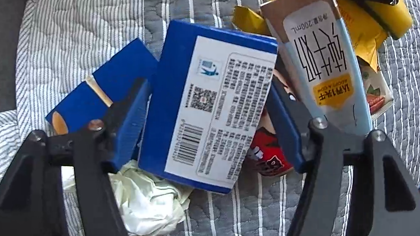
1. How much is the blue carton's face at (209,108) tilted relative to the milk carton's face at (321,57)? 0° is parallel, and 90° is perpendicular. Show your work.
Normal (right, down, forward): x=-0.12, y=0.33, z=-0.94
Other normal: x=-0.44, y=0.43, z=-0.79
Result: 21 deg.
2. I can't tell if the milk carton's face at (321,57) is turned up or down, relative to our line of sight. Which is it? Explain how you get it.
Normal (right, down, forward): x=-0.44, y=0.43, z=-0.79
Result: Down.
